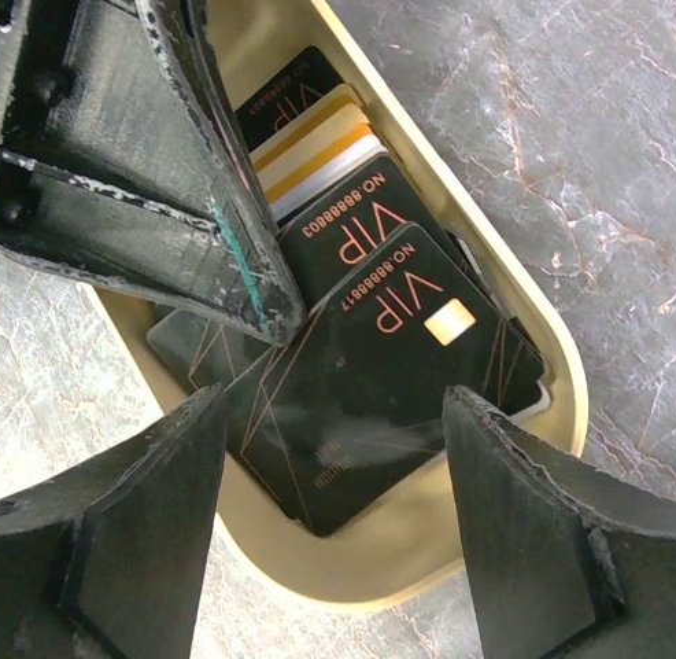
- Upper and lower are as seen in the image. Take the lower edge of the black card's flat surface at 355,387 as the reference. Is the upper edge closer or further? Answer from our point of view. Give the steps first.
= Normal (right, down, forward): (-0.24, 0.13, -0.96)
Result: Closer
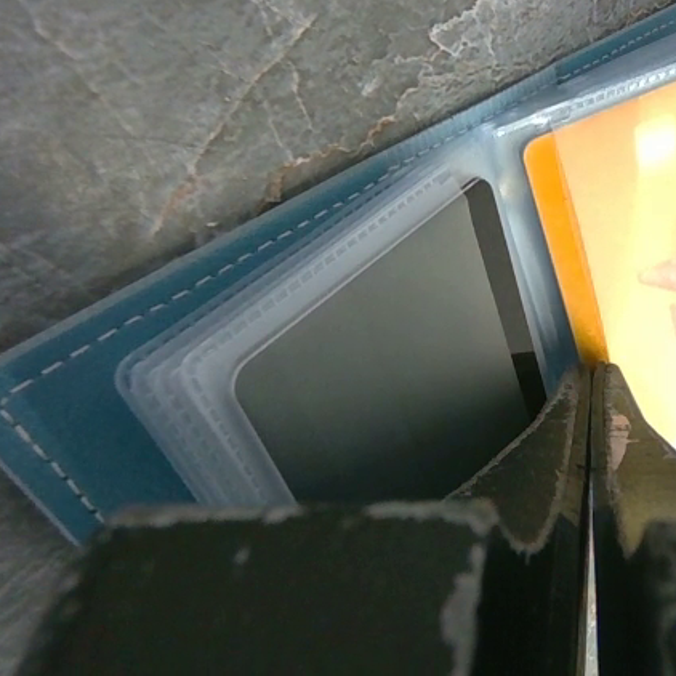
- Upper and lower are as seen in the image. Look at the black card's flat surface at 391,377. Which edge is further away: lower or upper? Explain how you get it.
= Normal (right, down, forward): (0.66, 0.15, -0.74)
Result: The lower edge
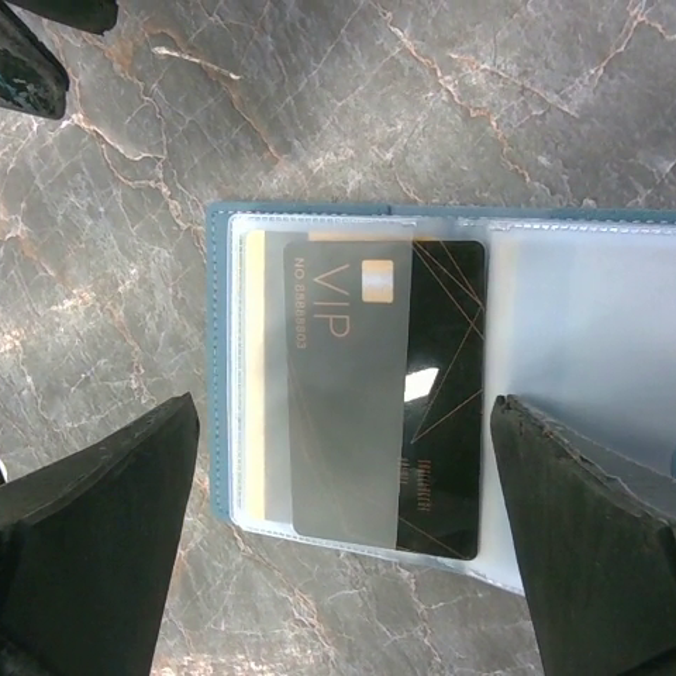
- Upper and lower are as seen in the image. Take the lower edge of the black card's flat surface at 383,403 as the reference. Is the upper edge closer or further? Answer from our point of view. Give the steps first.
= Normal (right, down, forward): (-0.37, 0.18, -0.91)
Result: Closer
